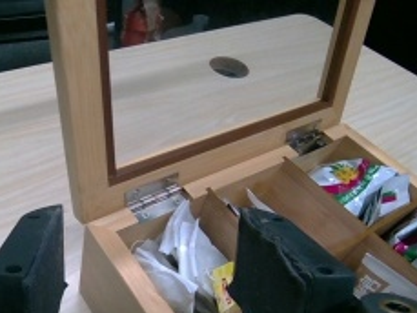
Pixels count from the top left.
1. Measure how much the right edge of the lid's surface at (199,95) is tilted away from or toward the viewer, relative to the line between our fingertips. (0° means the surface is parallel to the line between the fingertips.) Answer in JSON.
{"direction": "away", "degrees": 30}
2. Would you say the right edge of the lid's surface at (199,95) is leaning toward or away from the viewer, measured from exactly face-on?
Away.
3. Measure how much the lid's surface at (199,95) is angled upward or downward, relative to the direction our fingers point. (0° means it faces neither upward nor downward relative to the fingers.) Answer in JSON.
{"direction": "down", "degrees": 5}
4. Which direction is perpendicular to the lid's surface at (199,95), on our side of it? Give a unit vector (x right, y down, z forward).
x=0.67, y=0.21, z=-0.71
